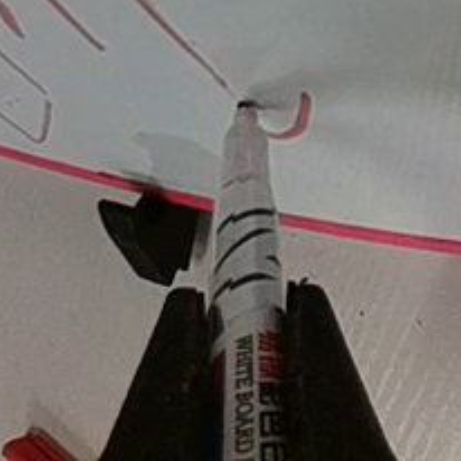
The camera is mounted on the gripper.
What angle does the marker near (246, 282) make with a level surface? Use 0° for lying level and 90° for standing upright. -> 45 degrees
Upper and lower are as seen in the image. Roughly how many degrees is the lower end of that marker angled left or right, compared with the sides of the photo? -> 2 degrees right
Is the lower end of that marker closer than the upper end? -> yes
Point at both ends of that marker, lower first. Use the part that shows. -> (251, 460) and (242, 104)
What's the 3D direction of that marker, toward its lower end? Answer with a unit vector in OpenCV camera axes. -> [0.00, 0.56, -0.83]
